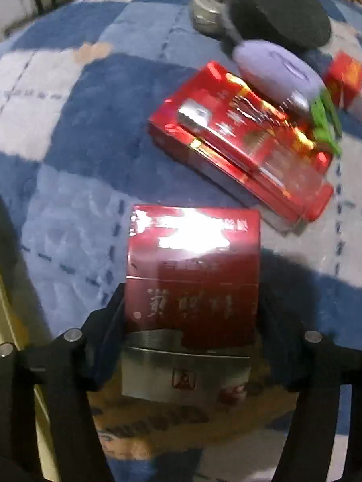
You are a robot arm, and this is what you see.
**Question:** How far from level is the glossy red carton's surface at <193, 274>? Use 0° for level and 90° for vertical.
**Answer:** 7°

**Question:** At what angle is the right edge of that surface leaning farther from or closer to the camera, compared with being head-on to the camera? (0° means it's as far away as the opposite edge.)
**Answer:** 1° closer

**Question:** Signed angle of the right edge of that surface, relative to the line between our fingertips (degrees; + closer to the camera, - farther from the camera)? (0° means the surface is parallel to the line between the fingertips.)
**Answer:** 2

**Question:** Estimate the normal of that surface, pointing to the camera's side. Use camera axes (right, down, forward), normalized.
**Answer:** (-0.06, -0.04, -1.00)

